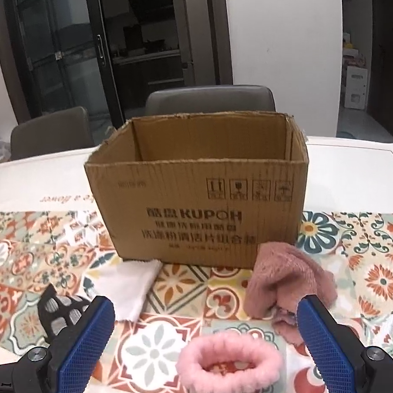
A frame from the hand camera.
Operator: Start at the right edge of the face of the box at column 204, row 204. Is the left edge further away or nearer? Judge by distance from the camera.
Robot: Further away
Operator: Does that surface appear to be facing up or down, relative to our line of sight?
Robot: Down
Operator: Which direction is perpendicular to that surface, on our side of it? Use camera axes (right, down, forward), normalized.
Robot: [-0.20, 0.59, -0.78]
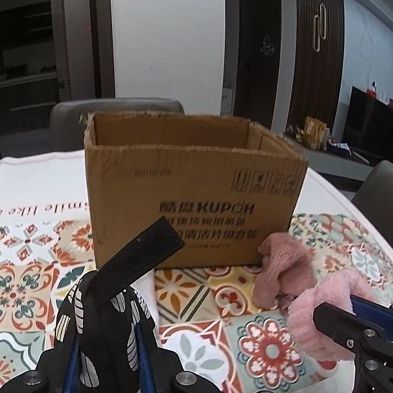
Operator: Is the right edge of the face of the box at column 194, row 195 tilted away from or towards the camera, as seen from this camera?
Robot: Away from the camera
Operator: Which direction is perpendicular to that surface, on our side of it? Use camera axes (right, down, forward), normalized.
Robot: [0.25, 0.51, -0.82]
